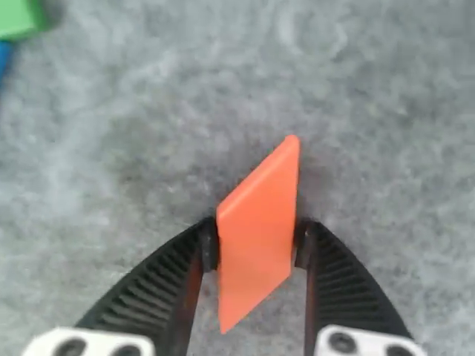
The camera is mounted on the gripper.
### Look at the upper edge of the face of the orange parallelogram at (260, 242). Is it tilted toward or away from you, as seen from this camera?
Toward

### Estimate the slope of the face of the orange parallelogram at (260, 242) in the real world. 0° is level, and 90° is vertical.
5 degrees

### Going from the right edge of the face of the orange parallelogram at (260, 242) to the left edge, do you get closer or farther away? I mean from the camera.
Closer

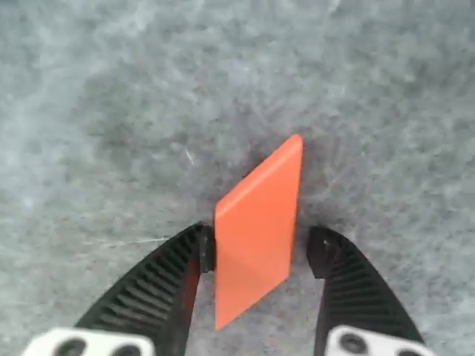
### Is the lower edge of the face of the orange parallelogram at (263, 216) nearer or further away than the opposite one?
Further away

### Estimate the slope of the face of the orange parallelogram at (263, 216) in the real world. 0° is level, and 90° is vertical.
2 degrees

